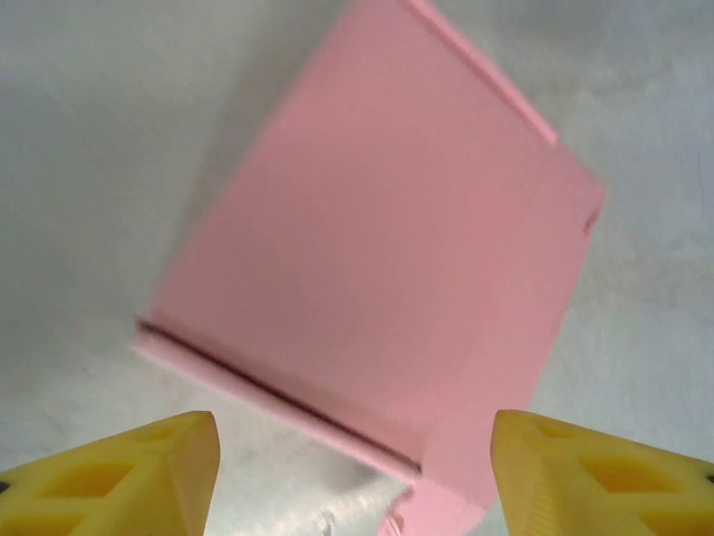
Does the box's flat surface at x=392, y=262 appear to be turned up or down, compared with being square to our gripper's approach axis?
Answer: up
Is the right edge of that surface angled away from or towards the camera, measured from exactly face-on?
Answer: away
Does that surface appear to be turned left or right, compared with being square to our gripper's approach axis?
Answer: right
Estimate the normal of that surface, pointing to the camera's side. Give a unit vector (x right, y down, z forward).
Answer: (0.43, -0.07, -0.90)
